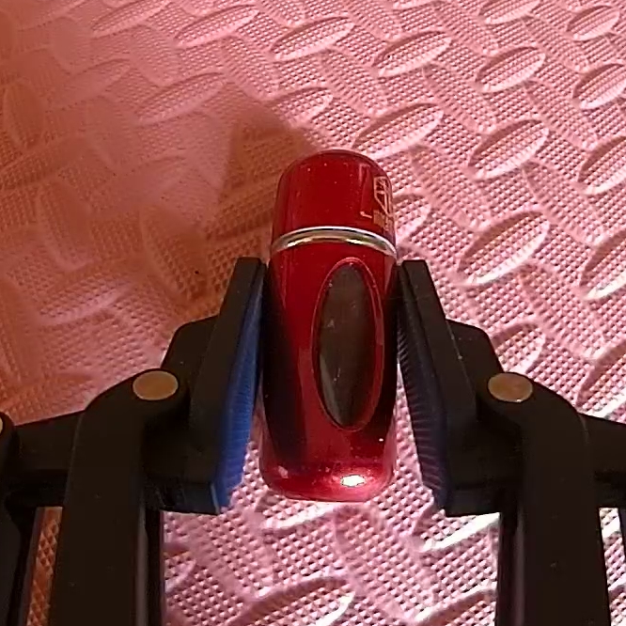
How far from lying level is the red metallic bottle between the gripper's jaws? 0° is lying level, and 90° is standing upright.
5°
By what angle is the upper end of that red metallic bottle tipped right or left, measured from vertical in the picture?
Right by 2°
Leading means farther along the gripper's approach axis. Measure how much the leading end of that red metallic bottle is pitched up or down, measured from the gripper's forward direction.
Up by 42°
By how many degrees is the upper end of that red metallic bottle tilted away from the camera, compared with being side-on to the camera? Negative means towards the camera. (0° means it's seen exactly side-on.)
14
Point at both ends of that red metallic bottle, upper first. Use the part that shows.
(x=332, y=150) and (x=323, y=500)
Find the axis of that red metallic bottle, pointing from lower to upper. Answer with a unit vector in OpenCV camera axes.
[0.04, -0.97, 0.24]
